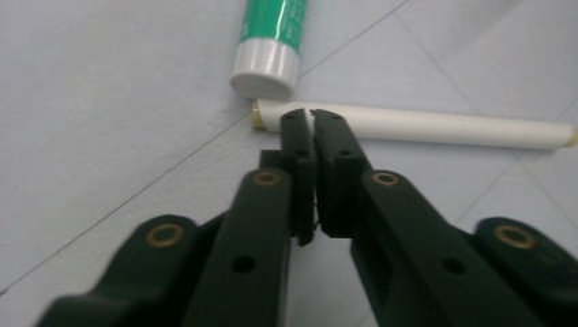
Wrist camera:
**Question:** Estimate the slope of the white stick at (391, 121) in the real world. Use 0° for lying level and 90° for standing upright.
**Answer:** 0 degrees

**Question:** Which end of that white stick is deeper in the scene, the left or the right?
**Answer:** Right

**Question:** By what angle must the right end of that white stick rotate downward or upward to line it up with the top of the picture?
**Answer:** Turn it up by 8 degrees

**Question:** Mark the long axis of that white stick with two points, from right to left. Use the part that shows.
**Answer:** (575, 146) and (254, 102)

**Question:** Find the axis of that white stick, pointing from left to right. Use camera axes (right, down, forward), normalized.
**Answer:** (0.99, 0.11, 0.12)

